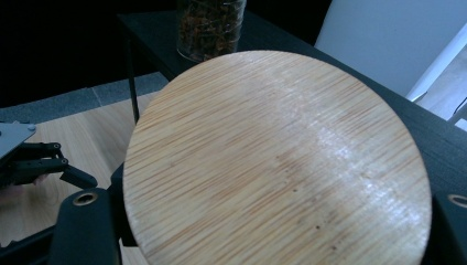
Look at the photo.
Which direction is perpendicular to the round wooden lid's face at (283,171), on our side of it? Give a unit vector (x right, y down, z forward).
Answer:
(0.02, -0.50, -0.86)
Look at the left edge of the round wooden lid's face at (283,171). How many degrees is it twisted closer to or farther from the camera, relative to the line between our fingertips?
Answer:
closer to the camera by 1°
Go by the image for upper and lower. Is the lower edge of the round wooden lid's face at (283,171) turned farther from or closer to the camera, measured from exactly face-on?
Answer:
closer to the camera
